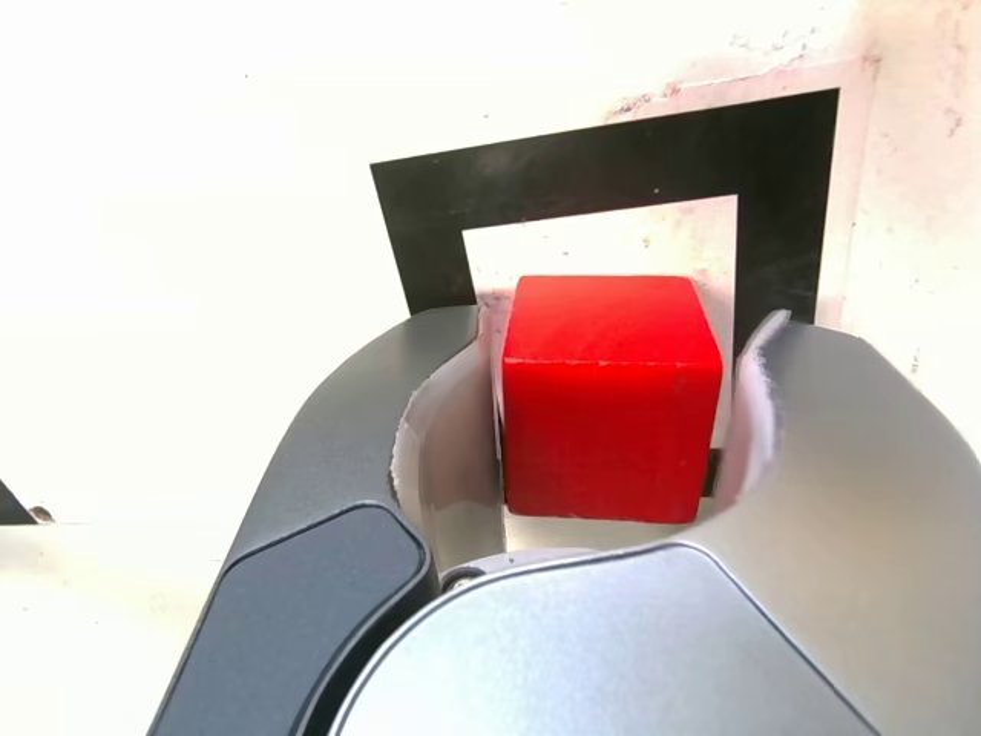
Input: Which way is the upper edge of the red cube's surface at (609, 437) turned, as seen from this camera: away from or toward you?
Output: Toward.
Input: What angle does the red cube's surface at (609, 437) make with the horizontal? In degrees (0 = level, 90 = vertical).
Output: 2 degrees.
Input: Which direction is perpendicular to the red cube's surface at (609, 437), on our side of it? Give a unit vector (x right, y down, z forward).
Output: (-0.15, 0.50, -0.85)
